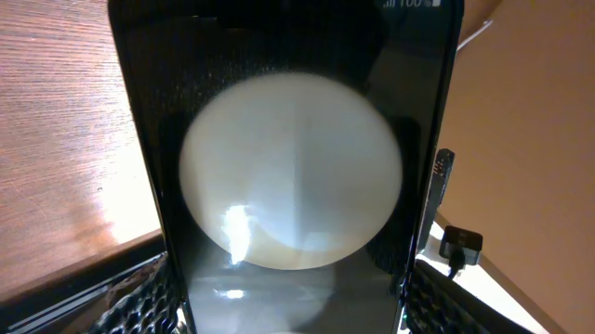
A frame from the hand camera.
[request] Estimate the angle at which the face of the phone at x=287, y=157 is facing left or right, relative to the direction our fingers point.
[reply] 2 degrees right
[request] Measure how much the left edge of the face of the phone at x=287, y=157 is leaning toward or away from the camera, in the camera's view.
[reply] 0 degrees
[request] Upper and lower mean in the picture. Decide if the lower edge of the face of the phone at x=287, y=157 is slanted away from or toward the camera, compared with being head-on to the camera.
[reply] away from the camera
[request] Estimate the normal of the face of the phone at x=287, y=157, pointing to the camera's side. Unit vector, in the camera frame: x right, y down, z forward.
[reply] [0.03, 0.38, -0.92]
